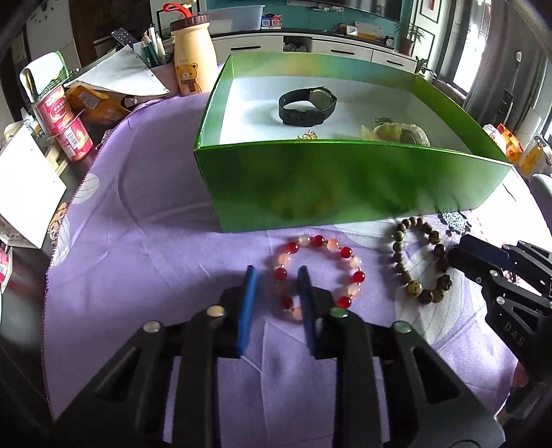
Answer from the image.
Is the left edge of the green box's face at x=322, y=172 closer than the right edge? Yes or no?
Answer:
yes
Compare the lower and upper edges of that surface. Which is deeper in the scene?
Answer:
lower
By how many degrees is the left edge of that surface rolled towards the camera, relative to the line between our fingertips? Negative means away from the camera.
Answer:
6
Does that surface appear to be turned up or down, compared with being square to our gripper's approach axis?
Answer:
down
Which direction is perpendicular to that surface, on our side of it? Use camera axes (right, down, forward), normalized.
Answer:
[0.10, 0.85, -0.52]
